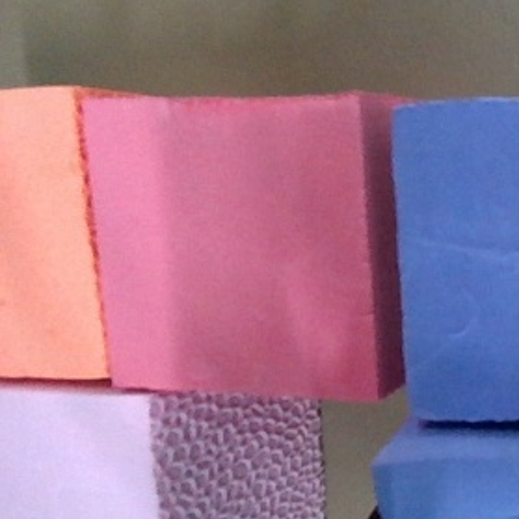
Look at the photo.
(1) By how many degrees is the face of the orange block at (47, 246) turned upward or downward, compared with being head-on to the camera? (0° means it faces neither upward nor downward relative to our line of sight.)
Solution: 10° down
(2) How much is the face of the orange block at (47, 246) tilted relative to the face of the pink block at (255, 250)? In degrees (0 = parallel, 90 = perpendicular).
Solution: 1°
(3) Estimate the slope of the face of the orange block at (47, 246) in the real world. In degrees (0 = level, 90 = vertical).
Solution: 1°
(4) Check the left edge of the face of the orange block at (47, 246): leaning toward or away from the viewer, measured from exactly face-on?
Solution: away
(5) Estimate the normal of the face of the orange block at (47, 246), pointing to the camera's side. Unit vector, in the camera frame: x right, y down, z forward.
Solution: (-0.56, 0.13, -0.82)
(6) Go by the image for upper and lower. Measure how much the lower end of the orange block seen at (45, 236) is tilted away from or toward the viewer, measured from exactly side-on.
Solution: 7° away
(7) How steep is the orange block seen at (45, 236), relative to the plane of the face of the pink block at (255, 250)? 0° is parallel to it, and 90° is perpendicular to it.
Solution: 1°
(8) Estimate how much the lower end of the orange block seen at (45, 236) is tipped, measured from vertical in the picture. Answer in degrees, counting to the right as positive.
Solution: 3
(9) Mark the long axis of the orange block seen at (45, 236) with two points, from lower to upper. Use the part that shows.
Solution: (53, 384) and (36, 84)
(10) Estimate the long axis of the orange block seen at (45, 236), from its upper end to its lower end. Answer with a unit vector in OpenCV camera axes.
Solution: (0.01, 0.99, 0.15)
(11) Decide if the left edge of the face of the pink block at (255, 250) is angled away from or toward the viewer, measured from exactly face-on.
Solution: away
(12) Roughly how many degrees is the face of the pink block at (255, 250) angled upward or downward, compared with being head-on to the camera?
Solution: 7° down
